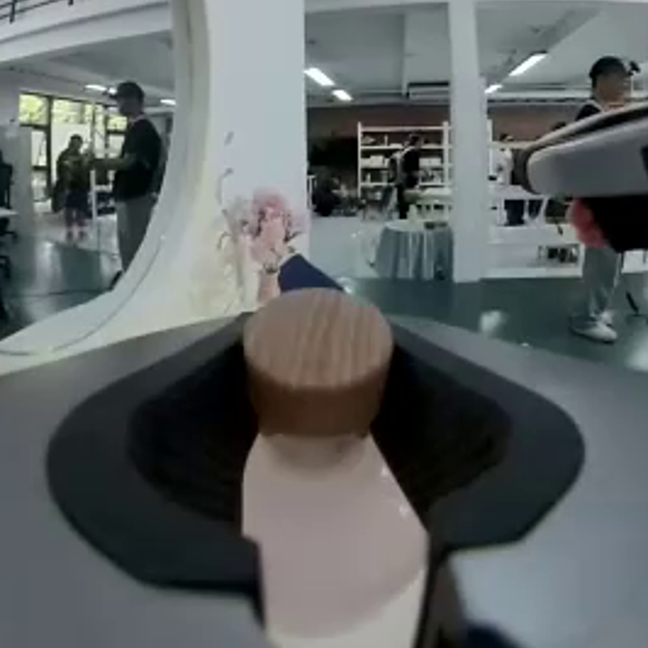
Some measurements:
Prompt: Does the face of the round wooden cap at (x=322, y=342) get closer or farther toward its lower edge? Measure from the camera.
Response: closer

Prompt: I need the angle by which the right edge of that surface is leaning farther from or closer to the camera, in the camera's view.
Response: 5 deg farther

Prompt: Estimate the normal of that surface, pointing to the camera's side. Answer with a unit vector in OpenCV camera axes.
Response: (0.07, -0.65, -0.76)

